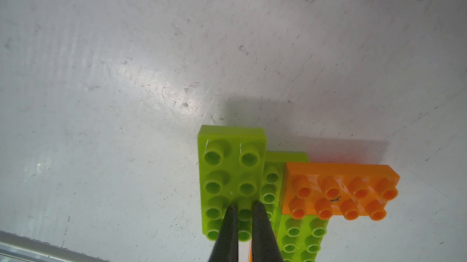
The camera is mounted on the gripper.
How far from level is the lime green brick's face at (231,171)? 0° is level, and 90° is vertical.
4°
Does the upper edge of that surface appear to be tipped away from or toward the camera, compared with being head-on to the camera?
Toward the camera
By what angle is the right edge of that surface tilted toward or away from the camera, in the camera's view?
4° away from the camera
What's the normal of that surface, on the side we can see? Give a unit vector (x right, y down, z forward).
x=0.07, y=0.46, z=-0.88
